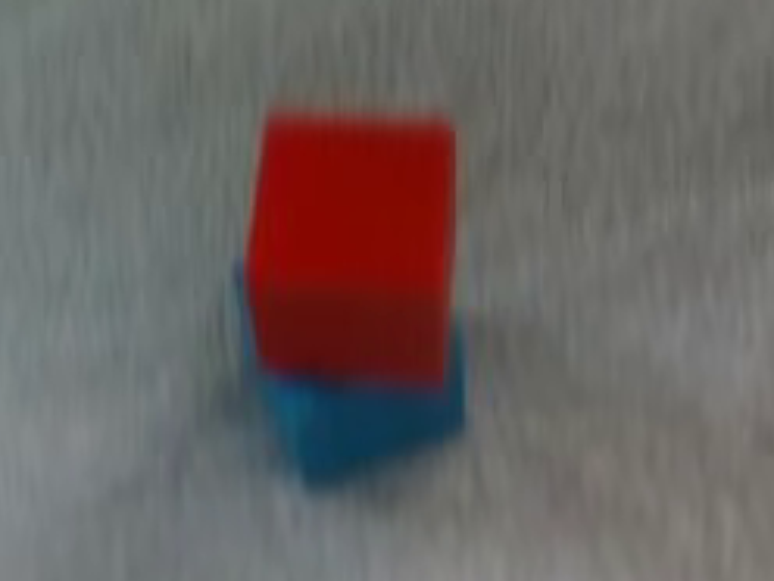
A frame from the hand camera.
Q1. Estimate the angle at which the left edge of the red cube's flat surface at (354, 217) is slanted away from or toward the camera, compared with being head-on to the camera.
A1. Away from the camera by 1 deg.

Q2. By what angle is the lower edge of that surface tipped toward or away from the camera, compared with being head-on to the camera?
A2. Toward the camera by 30 deg.

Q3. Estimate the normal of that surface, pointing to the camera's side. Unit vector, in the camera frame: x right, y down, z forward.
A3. x=0.00, y=-0.46, z=-0.89

